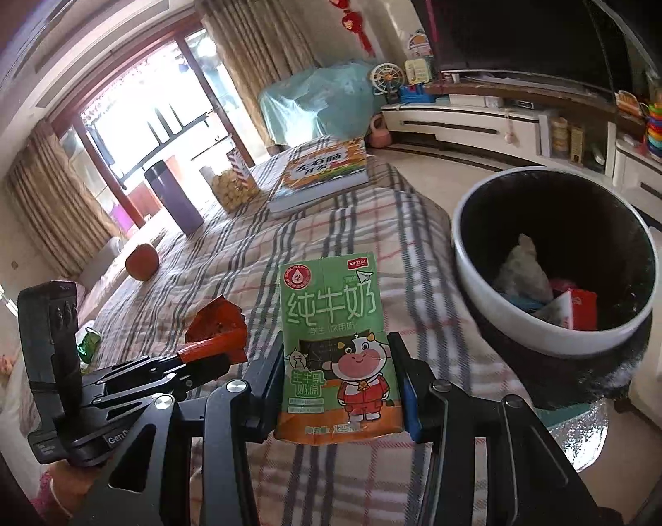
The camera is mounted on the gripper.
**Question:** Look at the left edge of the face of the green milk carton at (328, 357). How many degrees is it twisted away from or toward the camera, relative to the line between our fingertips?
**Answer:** 9° away

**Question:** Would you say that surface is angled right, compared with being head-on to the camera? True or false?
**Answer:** false

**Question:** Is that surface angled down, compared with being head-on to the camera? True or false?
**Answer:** false

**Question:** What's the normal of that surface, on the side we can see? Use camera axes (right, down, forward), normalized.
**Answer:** (-0.17, -0.59, -0.79)

